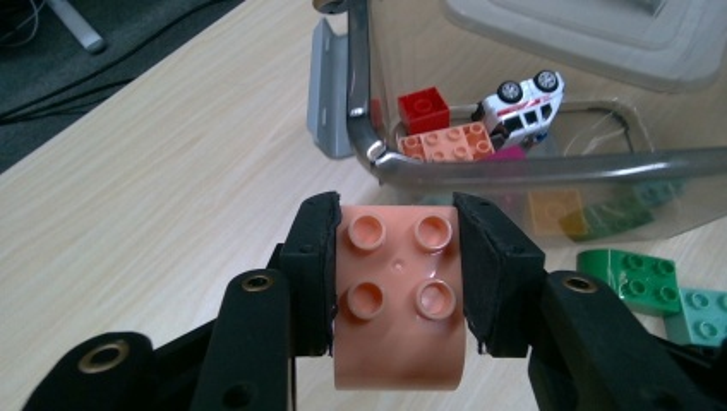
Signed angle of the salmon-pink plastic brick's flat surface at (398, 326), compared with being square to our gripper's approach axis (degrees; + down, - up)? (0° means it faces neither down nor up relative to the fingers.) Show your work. Normal (right, down, forward): [0.00, -0.34, -0.94]
Fingers: [0.00, -0.30, 0.95]
Result: -38
